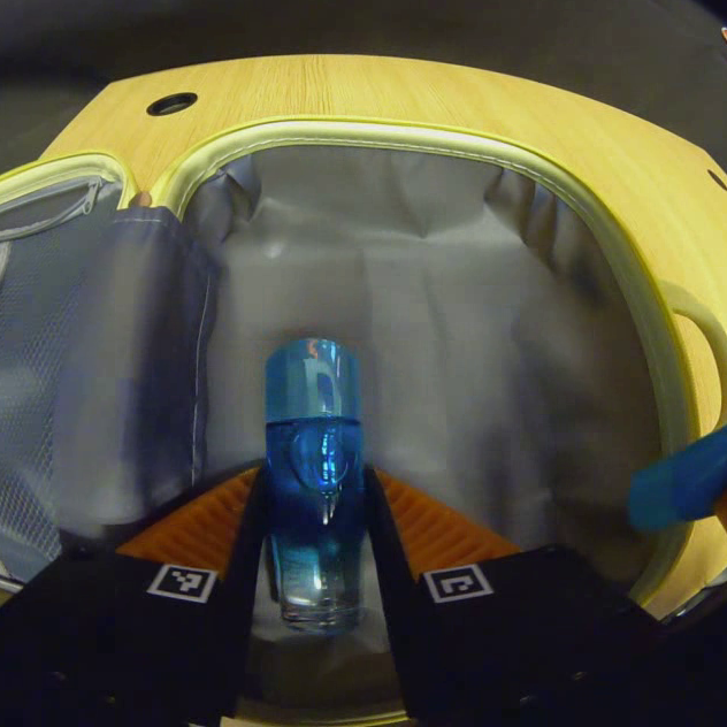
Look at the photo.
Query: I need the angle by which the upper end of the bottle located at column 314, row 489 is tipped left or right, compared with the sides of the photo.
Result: 1 degree left
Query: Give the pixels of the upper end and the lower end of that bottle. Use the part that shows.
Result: column 312, row 338 and column 317, row 634
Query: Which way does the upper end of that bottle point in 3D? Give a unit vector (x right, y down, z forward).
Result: [-0.06, -0.96, 0.26]
